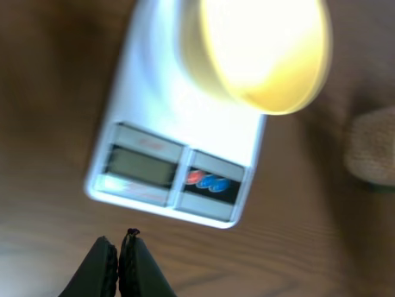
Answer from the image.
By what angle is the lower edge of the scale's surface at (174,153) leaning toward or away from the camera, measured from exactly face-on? away by 6°
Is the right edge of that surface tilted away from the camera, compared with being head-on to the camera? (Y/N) Y
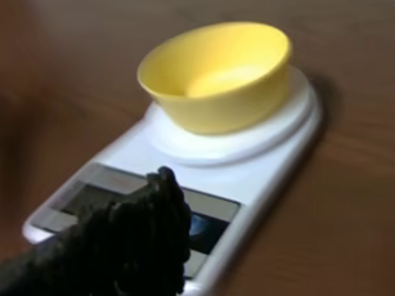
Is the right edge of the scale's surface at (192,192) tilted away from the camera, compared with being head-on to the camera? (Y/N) N
